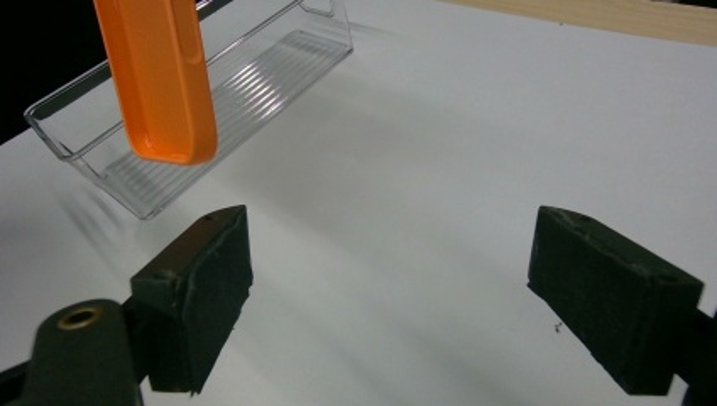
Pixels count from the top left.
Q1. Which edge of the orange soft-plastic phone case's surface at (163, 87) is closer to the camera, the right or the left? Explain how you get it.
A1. Normal (right, down, forward): [-0.50, 0.29, -0.82]
Result: Right.

